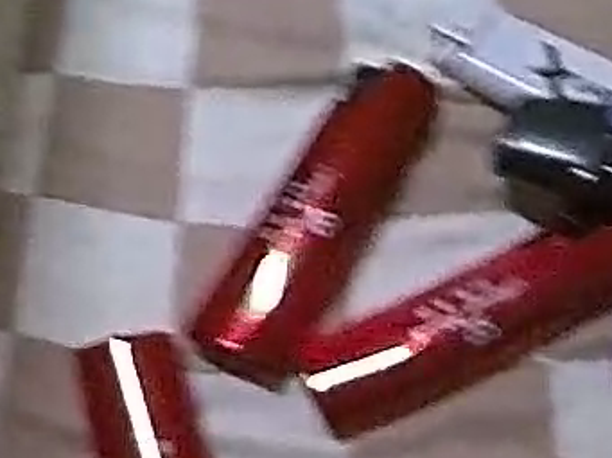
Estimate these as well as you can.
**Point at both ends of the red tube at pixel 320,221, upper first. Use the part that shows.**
410,67 and 226,371

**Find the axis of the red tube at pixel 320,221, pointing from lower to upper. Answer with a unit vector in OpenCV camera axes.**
[0.48, -0.84, 0.25]

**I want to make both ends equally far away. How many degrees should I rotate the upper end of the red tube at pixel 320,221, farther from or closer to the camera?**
Turn it 15 degrees closer to the camera.

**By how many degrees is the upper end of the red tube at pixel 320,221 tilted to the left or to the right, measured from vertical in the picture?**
31 degrees to the right.

